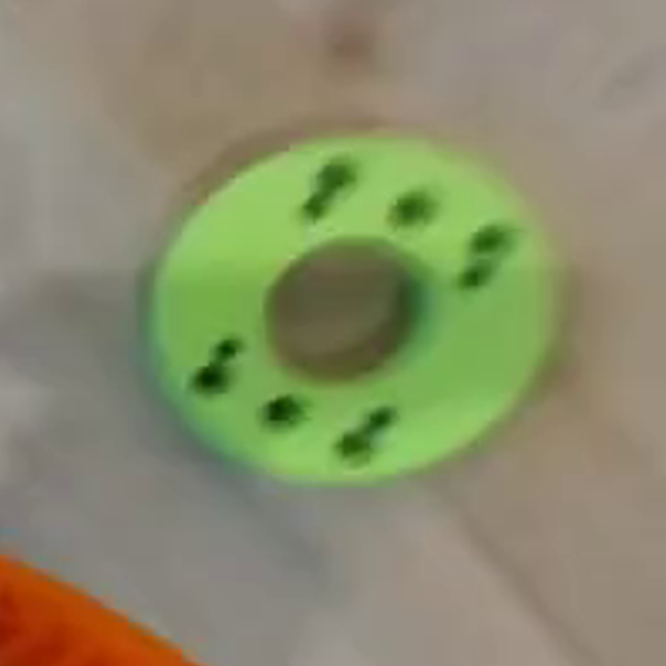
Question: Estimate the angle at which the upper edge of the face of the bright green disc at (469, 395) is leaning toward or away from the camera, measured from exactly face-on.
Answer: toward the camera by 5°

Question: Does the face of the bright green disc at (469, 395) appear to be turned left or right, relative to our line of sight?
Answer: right

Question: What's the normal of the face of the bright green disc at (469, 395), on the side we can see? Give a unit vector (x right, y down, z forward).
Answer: (0.20, 0.04, -0.98)

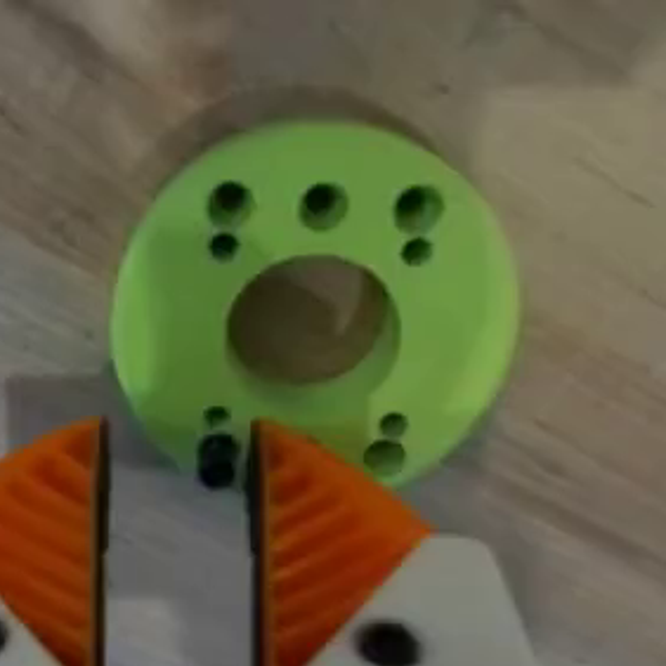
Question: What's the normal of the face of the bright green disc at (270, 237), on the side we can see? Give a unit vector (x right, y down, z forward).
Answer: (0.12, 0.34, -0.93)

